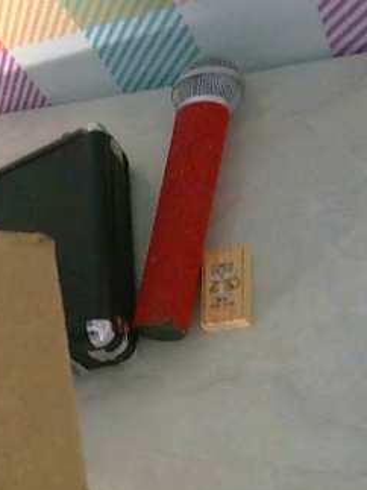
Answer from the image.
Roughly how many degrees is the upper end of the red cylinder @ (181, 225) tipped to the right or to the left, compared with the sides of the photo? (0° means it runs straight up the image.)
To the right by 11°.
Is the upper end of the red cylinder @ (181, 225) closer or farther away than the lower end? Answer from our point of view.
Farther away.
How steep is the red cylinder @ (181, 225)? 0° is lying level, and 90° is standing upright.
2°.
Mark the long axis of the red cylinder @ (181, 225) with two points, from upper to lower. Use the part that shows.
(205, 100) and (159, 339)
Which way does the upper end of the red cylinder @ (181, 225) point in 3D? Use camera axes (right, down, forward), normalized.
x=0.12, y=-0.90, z=0.42
